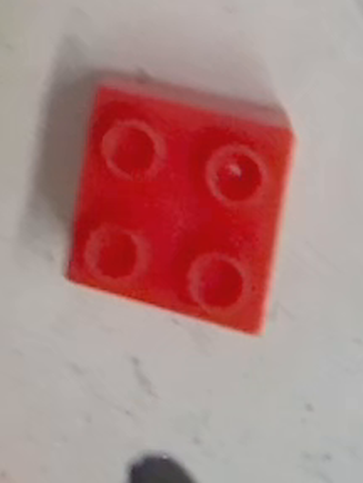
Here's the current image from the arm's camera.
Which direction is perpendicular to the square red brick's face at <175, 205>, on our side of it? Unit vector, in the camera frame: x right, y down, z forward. [-0.05, 0.23, -0.97]
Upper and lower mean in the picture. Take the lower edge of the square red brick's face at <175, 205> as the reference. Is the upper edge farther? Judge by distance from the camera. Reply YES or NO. NO
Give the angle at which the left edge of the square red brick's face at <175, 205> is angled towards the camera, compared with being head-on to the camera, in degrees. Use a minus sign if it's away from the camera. -3
